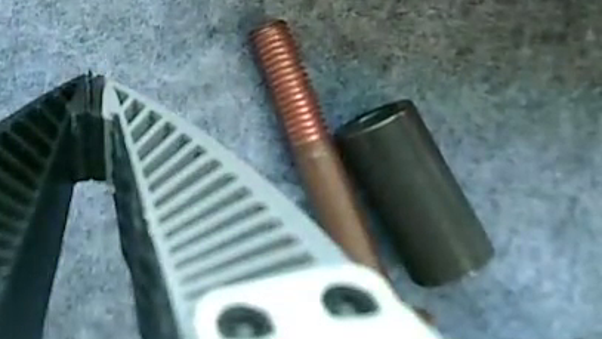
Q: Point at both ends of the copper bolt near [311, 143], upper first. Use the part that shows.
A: [263, 24] and [364, 278]
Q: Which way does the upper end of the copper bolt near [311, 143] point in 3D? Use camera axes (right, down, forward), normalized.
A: x=-0.33, y=-0.94, z=-0.12
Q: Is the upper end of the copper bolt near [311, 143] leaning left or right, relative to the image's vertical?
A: Left
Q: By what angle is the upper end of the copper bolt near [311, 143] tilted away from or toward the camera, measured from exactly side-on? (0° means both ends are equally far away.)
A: 5 deg toward the camera
